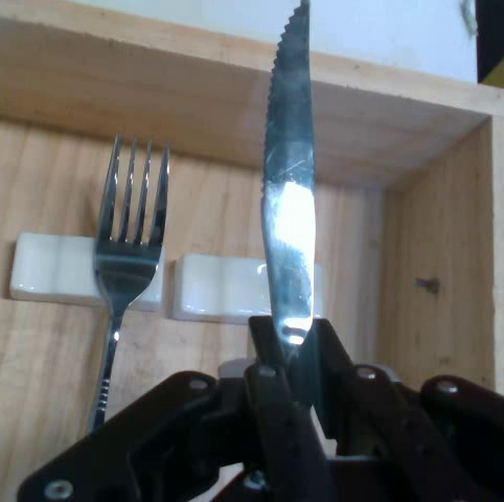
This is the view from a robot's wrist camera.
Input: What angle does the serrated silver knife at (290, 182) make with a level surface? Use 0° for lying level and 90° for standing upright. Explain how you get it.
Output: Ends: lower (290, 352); upper (291, 1)
Axis, upper to lower (right, down, forward): [-0.01, 1.00, -0.08]
Up: [0.23, -0.33, -0.92]
Result: 14°
